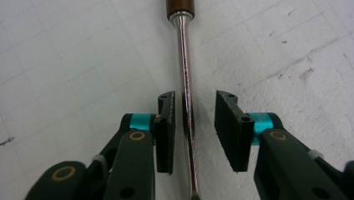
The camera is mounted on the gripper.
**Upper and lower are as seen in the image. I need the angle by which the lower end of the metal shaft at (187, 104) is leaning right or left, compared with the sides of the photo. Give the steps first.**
Ends: lower (195, 199); upper (180, 11)
Result: 5° right

